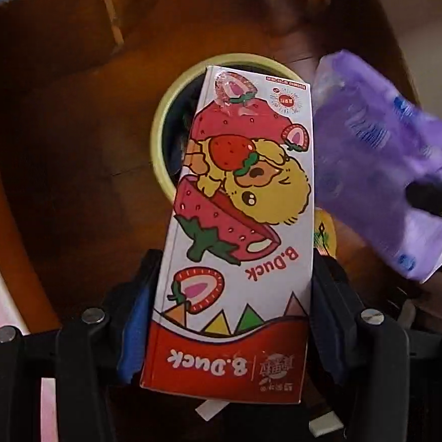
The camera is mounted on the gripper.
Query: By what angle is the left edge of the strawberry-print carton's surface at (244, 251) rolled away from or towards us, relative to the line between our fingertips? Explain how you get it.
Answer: Normal (right, down, forward): [0.08, -0.34, -0.94]
Line between the fingertips: [1.00, 0.01, -0.01]
Result: Towards by 5 degrees.
